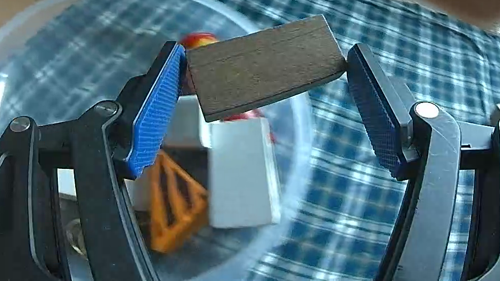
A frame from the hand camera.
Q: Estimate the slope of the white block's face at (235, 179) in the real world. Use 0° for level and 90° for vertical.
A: 17 deg
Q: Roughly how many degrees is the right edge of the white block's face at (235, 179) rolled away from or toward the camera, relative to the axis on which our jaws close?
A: toward the camera by 9 deg
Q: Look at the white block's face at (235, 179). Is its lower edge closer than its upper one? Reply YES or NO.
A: YES
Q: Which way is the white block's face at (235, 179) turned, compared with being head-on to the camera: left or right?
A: left
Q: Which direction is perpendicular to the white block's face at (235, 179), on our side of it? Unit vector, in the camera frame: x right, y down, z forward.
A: [-0.17, -0.38, -0.91]
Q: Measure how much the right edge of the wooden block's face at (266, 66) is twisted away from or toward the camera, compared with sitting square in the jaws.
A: away from the camera by 3 deg
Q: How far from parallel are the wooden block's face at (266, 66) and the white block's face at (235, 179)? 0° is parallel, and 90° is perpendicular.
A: 15 deg
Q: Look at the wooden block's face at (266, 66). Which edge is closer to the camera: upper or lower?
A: the lower edge
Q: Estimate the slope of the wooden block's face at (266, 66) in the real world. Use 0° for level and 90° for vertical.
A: 13 deg
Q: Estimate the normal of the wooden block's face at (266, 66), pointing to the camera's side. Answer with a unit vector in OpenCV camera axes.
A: [0.03, -0.23, -0.97]
